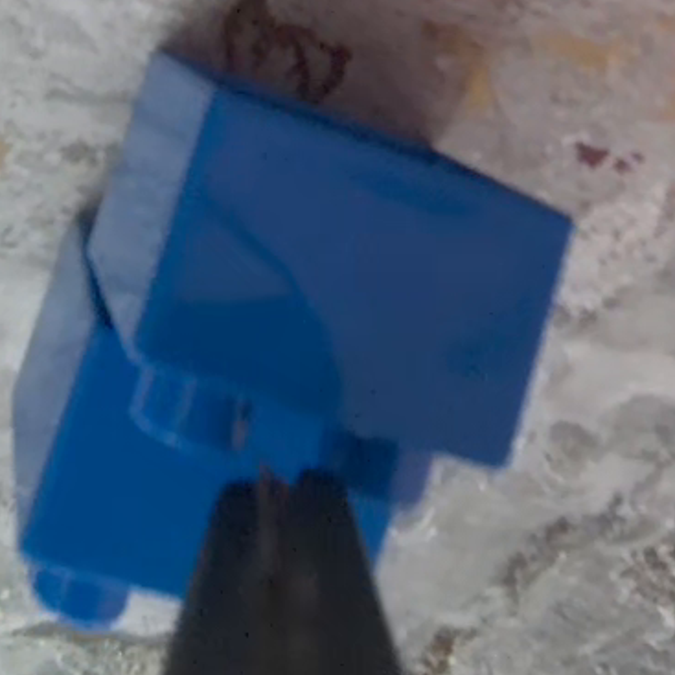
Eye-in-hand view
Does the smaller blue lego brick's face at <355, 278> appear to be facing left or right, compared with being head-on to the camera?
right
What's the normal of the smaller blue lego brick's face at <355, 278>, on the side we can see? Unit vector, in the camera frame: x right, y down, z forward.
(0.27, 0.20, -0.94)
